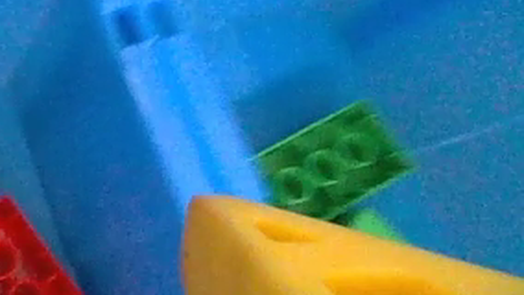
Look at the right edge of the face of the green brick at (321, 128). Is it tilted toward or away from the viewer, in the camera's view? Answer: Away
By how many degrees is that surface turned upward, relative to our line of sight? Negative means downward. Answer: 17
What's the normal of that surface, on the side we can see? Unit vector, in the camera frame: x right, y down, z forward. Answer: [0.38, -0.23, -0.90]
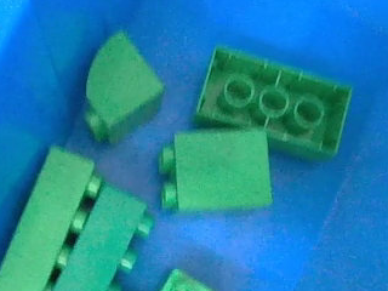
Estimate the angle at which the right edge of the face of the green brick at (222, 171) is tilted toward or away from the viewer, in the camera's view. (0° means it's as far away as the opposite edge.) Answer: Away by 12°
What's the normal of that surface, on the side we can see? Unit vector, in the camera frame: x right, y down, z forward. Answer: [0.15, -0.23, -0.96]
